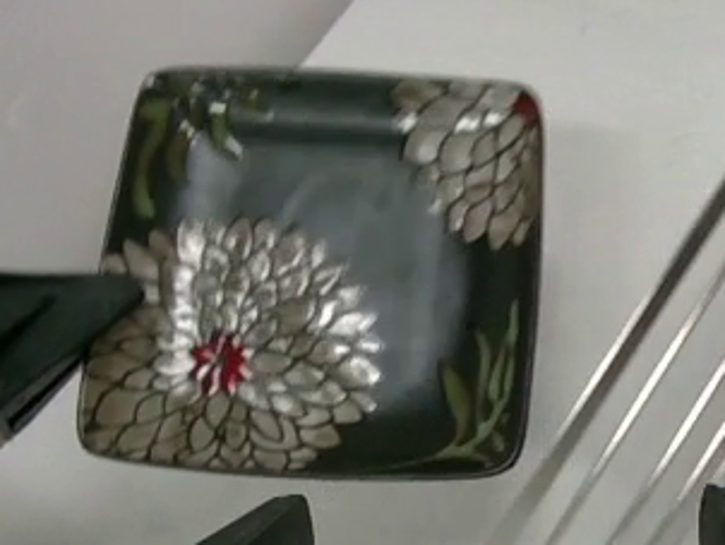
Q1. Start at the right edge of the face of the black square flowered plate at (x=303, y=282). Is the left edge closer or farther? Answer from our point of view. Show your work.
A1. Normal (right, down, forward): (-0.34, -0.26, -0.91)
Result: Farther

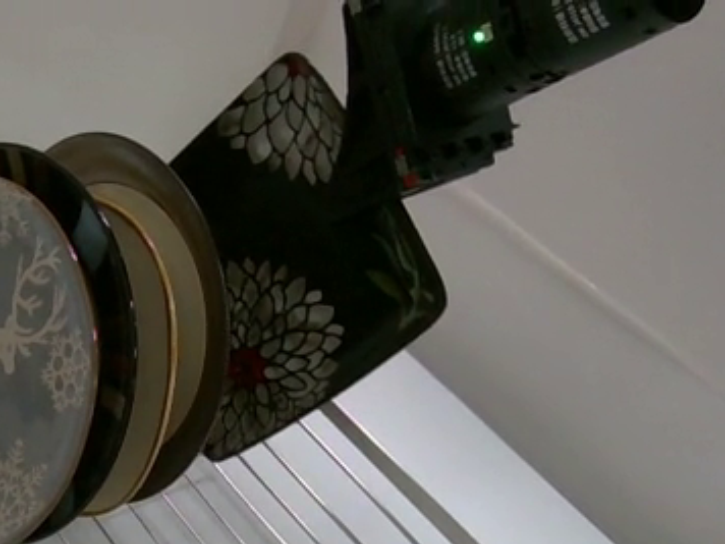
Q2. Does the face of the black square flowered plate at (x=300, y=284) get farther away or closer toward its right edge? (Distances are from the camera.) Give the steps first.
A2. Normal (right, down, forward): (-0.45, 0.01, -0.89)
Result: Closer

